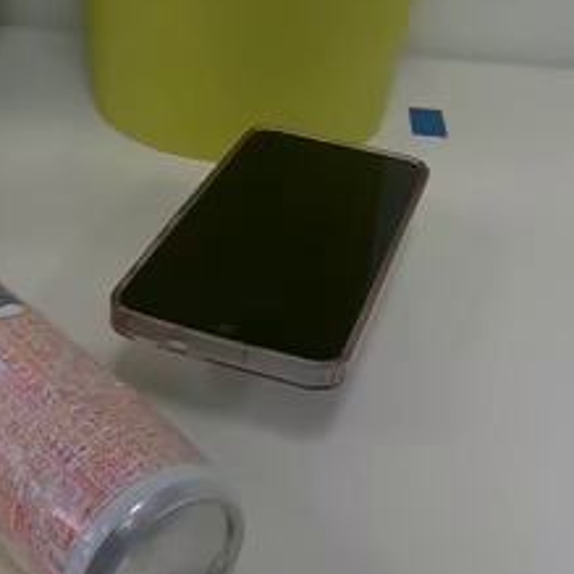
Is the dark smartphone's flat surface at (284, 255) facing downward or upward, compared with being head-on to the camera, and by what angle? 59° up.
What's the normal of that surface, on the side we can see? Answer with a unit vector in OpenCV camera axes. (0.12, -0.84, -0.53)
